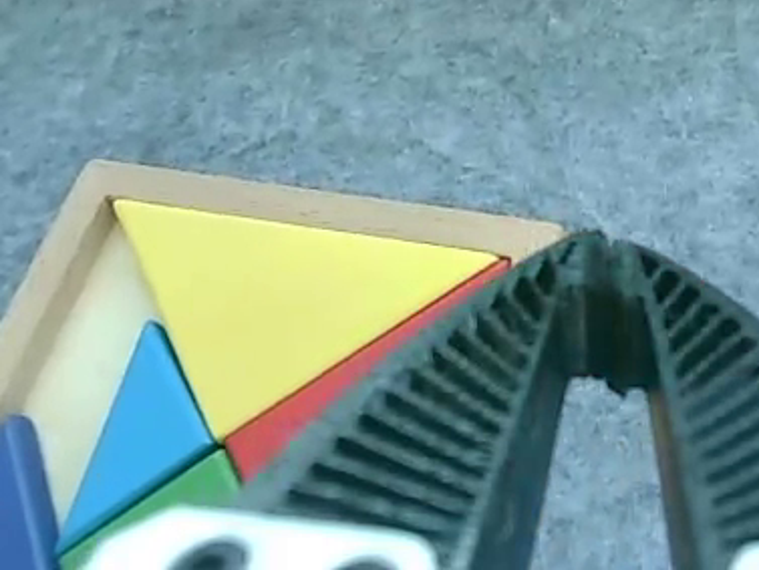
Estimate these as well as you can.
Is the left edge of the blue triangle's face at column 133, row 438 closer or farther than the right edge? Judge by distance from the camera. Farther.
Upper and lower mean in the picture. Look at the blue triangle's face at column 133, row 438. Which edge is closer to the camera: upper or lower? Lower.
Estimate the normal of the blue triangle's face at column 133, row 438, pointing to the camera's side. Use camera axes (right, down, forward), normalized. [-0.31, -0.32, -0.90]
